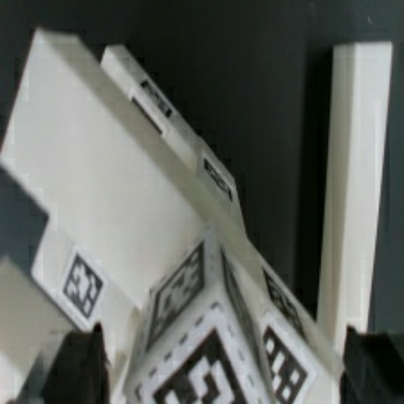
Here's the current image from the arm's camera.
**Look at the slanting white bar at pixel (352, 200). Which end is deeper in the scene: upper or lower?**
lower

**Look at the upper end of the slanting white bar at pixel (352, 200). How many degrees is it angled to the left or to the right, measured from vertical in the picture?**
right by 5°

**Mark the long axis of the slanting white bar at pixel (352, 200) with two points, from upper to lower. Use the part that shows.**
(364, 43) and (339, 352)

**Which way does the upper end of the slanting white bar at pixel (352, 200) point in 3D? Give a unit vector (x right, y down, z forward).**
(0.01, -0.97, -0.25)

